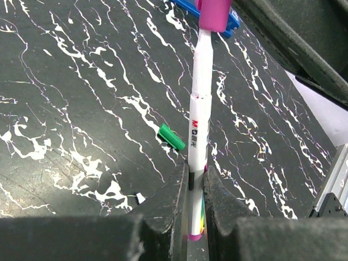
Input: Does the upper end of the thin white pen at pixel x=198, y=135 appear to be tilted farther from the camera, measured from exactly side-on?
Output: Nope.
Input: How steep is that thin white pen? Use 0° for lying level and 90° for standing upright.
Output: 43 deg.
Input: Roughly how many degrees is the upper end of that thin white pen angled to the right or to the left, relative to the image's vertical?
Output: 3 deg right.
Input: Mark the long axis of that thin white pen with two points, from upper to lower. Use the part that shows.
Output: x=205, y=29 and x=192, y=239
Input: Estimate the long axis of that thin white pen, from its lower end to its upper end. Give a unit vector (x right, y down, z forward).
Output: [0.01, -0.90, -0.43]
